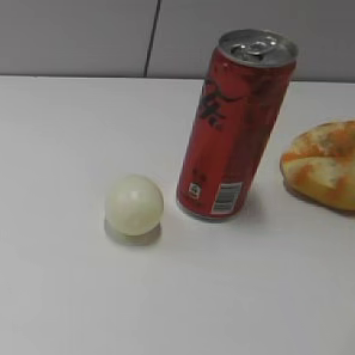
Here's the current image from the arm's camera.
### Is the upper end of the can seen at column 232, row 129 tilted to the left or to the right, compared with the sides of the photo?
right

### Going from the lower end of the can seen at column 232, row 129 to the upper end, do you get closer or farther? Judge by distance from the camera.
closer

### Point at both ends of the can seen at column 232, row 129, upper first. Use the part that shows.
column 264, row 30 and column 202, row 218

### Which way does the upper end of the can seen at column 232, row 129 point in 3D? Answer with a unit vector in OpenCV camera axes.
(0.19, -0.81, -0.56)

